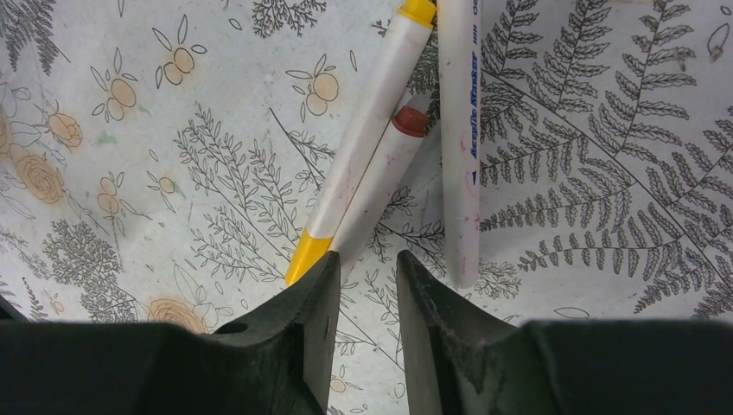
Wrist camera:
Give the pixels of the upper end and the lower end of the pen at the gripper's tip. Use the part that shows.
x=422, y=99 and x=332, y=274
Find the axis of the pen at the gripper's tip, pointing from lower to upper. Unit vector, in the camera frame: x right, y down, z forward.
(0.40, -0.78, -0.48)
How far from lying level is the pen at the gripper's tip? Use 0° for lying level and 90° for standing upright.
2°
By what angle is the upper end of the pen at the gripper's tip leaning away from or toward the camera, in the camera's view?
toward by 27°
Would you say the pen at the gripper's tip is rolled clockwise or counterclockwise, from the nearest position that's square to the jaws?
clockwise
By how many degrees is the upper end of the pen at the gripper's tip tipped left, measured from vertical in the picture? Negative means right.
-27
